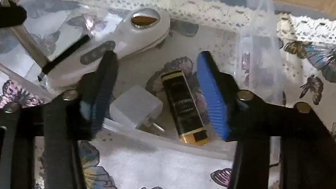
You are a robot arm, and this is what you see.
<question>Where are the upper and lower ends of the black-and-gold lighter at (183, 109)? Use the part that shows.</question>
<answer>(170, 71) and (196, 146)</answer>
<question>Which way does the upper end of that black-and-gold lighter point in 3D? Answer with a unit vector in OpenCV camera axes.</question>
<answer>(-0.28, -0.89, 0.36)</answer>
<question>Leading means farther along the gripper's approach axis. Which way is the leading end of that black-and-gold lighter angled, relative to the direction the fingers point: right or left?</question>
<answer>Left.</answer>
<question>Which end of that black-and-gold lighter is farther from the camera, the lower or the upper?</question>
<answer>The upper end.</answer>
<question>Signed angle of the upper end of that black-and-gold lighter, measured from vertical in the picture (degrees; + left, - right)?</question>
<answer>20</answer>
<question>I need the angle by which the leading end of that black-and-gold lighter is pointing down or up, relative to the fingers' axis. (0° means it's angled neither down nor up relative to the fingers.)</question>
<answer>28° up.</answer>
